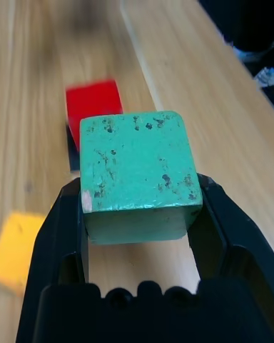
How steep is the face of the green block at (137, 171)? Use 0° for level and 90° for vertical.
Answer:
6 degrees
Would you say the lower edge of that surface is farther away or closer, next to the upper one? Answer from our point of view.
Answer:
closer
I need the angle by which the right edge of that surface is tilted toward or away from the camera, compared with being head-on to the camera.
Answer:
4 degrees away from the camera
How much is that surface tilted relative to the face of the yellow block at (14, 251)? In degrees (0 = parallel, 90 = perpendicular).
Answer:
7 degrees
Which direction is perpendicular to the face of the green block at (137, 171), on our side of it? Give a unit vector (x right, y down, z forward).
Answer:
x=0.06, y=-0.48, z=-0.88
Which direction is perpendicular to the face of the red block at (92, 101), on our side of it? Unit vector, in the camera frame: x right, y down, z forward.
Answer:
x=-0.03, y=-0.53, z=-0.84
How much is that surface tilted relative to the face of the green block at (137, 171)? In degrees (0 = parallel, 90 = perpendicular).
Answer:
6 degrees
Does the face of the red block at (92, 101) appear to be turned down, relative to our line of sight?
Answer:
no
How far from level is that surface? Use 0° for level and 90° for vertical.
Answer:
1 degree
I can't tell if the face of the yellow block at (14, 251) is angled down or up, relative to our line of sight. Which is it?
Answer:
up
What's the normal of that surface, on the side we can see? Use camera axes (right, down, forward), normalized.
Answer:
x=-0.03, y=-0.56, z=-0.83
